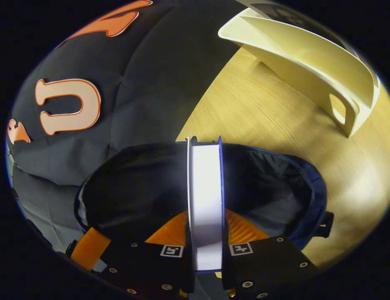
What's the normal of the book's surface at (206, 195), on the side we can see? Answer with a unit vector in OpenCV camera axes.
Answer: (-0.08, -0.33, -0.94)
